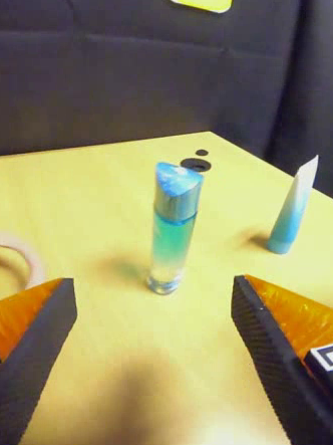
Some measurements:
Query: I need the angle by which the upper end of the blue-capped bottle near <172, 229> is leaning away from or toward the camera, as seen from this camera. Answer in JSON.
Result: {"direction": "toward", "degrees": 45}
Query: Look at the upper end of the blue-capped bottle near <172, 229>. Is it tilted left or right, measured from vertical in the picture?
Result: right
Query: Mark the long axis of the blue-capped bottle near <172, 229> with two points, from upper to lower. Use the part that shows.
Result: <180, 164> and <162, 293>
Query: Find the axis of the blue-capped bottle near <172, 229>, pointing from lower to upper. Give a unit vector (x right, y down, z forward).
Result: [0.08, -0.75, -0.65]
